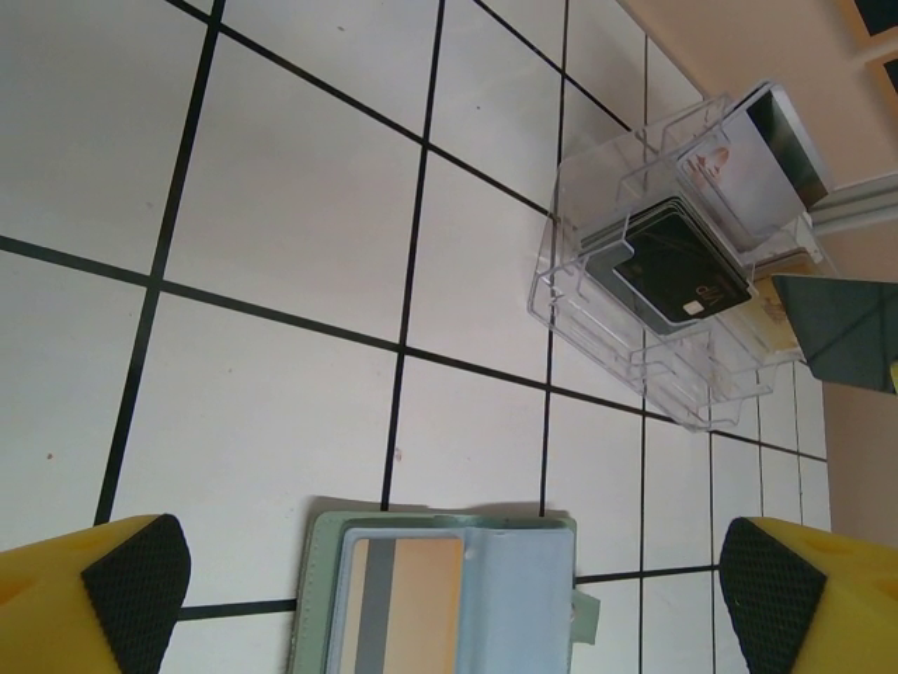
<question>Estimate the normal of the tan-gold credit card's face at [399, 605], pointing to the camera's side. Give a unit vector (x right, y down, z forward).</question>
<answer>x=0.64, y=-0.12, z=-0.76</answer>
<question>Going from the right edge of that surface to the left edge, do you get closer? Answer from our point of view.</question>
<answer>Yes</answer>
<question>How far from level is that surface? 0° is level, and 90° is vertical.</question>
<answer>2°</answer>
